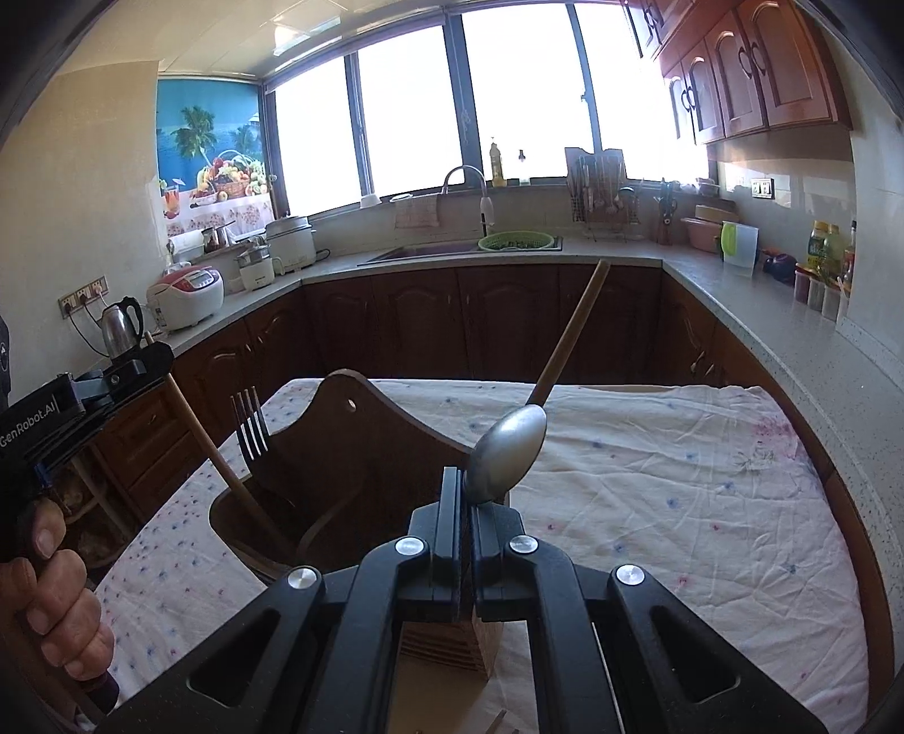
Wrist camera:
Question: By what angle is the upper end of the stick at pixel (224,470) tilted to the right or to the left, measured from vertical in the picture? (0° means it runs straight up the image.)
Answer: to the left by 36 deg

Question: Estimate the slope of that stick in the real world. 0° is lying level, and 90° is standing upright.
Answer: 61 deg

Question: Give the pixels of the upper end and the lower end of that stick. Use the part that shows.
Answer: (165,376) and (296,555)

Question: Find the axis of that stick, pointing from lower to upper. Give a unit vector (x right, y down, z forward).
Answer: x=-0.53, y=-0.83, z=-0.17

